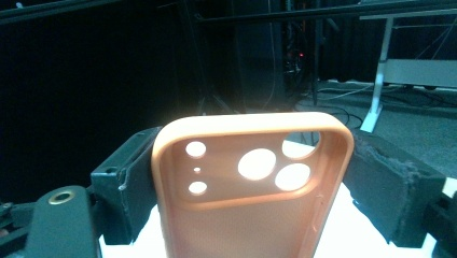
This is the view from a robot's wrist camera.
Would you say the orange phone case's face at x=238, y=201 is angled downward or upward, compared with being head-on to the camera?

Downward

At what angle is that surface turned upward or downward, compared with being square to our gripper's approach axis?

4 degrees downward

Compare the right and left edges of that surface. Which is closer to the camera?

The left edge

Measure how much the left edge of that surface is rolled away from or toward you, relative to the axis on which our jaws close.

6 degrees toward me

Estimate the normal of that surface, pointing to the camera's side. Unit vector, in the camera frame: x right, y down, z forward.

x=0.11, y=0.37, z=-0.92

